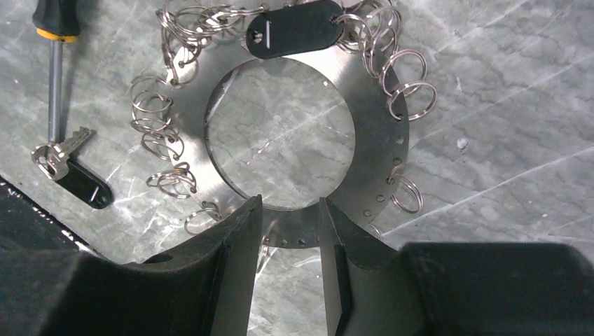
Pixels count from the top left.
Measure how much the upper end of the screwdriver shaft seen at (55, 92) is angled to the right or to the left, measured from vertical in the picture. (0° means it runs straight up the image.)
1 deg right
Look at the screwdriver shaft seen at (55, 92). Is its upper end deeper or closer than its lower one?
closer
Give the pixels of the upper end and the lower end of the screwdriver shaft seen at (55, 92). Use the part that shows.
(56, 39) and (54, 142)
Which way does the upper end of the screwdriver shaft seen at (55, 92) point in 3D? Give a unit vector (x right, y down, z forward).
[0.38, -0.80, -0.46]
